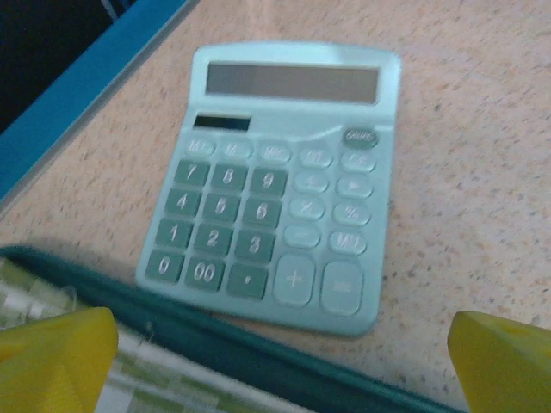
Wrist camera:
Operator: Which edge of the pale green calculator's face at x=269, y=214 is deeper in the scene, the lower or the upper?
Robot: the upper edge
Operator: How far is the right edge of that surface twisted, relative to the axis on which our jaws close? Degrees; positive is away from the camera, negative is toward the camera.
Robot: -7
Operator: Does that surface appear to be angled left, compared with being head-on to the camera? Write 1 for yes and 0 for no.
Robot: 1
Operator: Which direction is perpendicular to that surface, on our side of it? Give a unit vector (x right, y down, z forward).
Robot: (-0.15, -0.35, -0.92)
